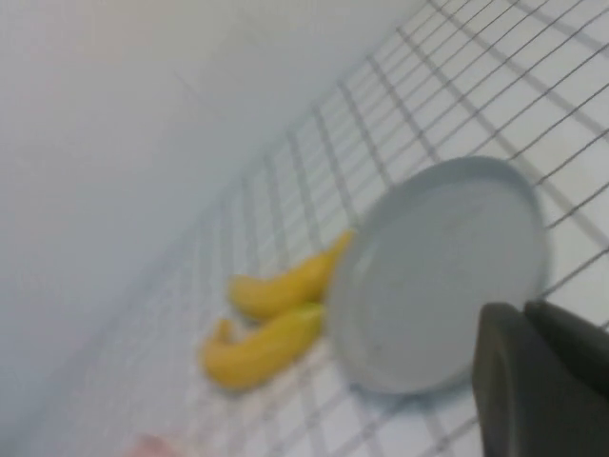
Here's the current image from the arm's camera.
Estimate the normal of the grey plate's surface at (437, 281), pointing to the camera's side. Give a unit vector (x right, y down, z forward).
[-0.73, -0.52, -0.45]

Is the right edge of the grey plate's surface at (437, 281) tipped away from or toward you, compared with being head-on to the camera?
toward

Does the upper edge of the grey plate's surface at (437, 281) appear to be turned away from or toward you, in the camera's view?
away

